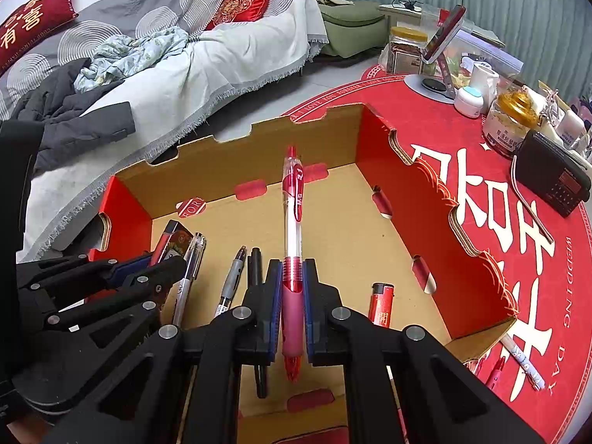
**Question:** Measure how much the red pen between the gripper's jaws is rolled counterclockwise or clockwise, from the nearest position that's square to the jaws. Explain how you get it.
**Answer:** Ends: upper (x=291, y=146); lower (x=293, y=381)
Axis, lower to upper (right, down, forward): (-0.01, -0.93, 0.37)
Fingers: (-0.01, -0.32, 0.95)
Result: CCW by 1 degree.

